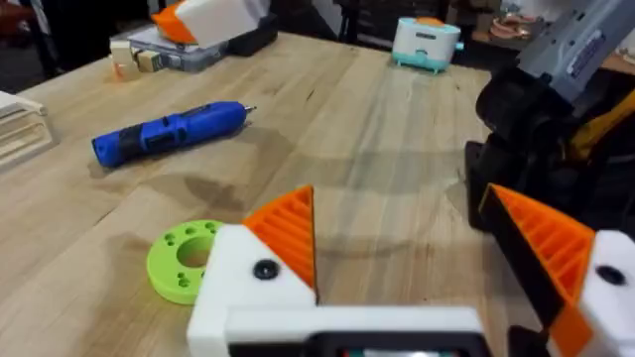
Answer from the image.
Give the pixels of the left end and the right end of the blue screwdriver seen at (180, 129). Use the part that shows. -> (96, 153) and (255, 108)
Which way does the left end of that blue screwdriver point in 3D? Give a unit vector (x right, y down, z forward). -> [-0.78, 0.34, -0.52]
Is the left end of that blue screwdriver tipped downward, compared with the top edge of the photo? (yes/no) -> yes
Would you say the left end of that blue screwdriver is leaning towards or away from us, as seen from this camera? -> towards
